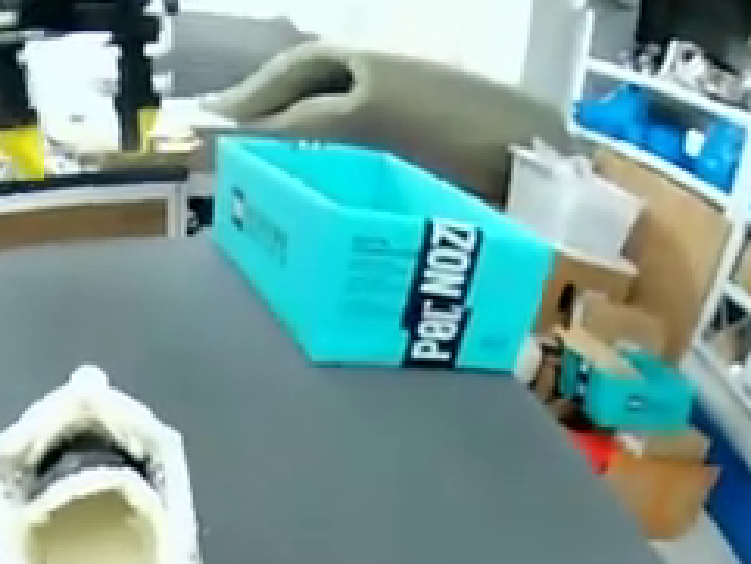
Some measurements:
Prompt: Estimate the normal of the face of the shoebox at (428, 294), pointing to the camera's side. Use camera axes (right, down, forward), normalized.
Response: x=0.42, y=0.39, z=-0.82

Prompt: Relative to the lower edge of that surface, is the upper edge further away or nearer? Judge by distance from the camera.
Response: nearer

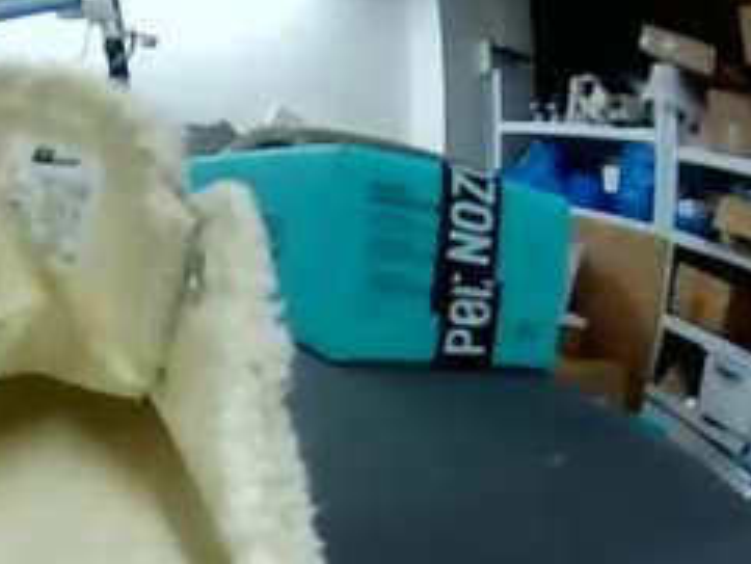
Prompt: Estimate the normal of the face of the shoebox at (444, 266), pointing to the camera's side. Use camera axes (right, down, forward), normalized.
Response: x=0.53, y=0.17, z=-0.83

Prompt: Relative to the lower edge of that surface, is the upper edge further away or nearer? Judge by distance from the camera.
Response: nearer

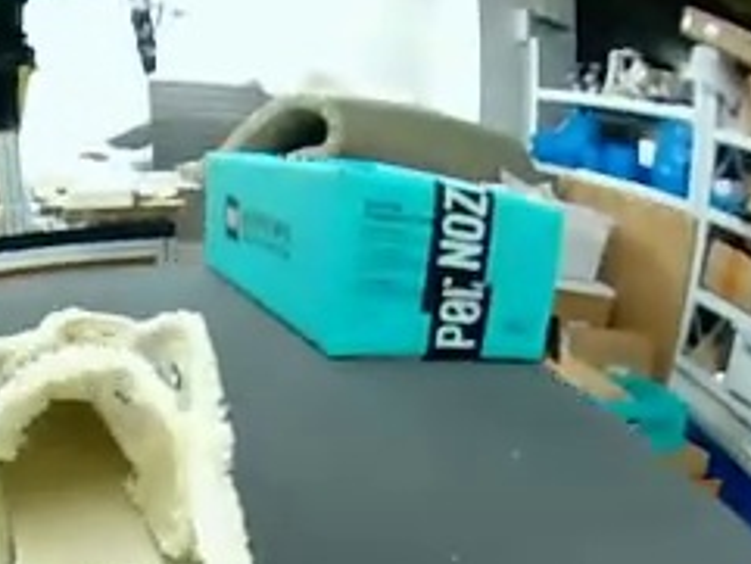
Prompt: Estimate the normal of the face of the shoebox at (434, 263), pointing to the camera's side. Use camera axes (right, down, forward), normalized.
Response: x=0.48, y=0.24, z=-0.85

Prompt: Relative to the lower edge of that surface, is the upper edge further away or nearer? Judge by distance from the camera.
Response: nearer

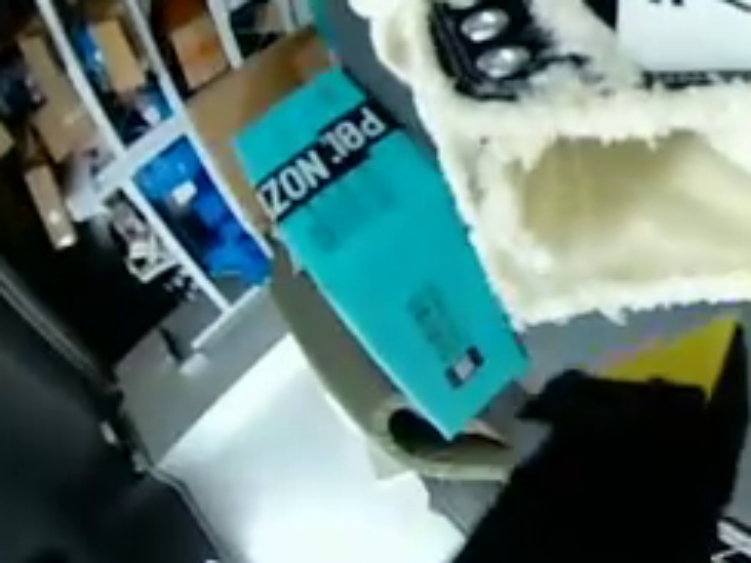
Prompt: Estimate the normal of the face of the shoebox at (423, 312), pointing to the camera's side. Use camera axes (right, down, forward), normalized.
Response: x=0.52, y=0.58, z=-0.62

